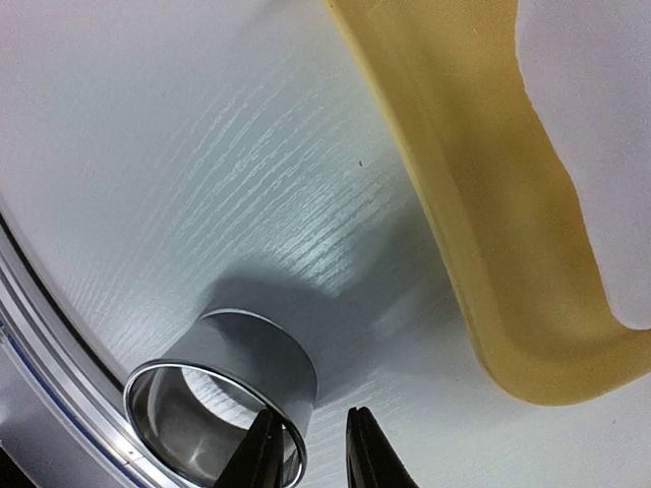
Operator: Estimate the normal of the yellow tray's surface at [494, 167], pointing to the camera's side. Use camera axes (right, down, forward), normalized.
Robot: x=-0.22, y=0.30, z=-0.93
